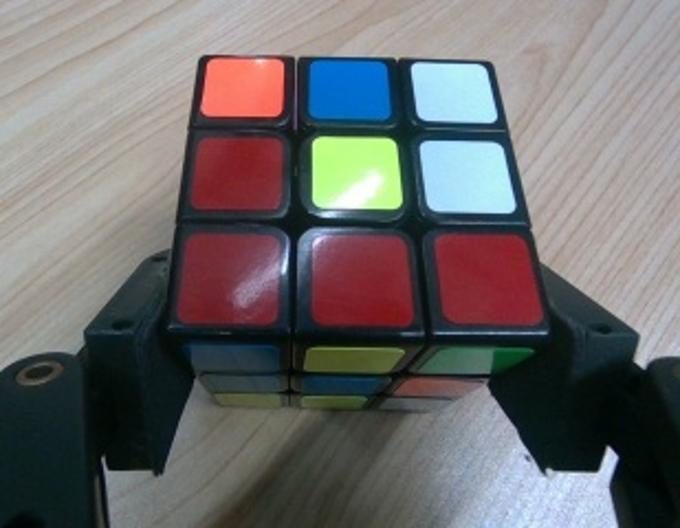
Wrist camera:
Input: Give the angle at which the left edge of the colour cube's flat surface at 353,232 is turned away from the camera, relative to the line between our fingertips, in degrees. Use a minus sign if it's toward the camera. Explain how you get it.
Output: Normal (right, down, forward): [0.08, -0.41, -0.91]
Line between the fingertips: [1.00, 0.00, 0.10]
Result: 0
